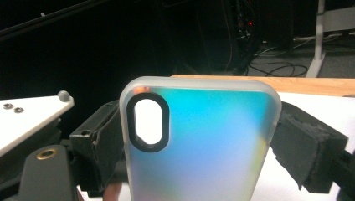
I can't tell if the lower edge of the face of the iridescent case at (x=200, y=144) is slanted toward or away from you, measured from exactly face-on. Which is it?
Away from me.
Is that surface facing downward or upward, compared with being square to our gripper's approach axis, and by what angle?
Downward by 3 deg.
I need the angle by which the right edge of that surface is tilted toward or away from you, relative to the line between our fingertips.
0 deg.
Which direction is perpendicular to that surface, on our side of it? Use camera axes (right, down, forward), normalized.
(0.00, 0.36, -0.93)
